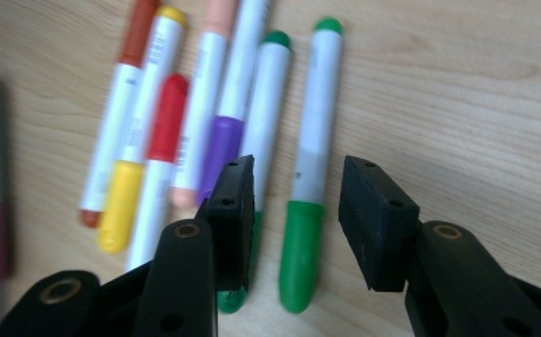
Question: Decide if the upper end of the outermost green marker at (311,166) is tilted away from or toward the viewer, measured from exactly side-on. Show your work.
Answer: Ends: upper (330,17); lower (292,313)
Axis, lower to upper (right, down, forward): x=0.14, y=-0.98, z=0.12
Result: away

